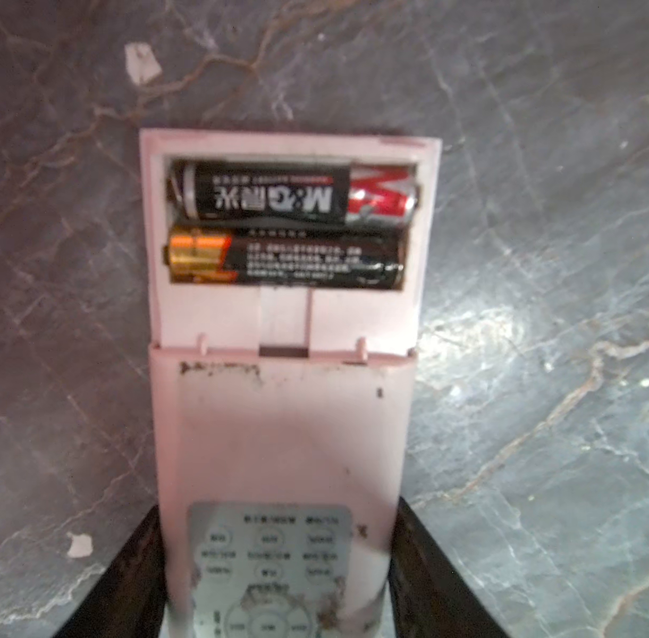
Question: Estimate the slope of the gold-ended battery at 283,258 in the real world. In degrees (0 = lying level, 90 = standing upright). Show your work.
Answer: Ends: right 404,261; left 164,255
Axis, left to right (right, down, forward): x=0.99, y=0.03, z=0.12
Up: x=0.11, y=0.27, z=-0.96
Result: 0 degrees

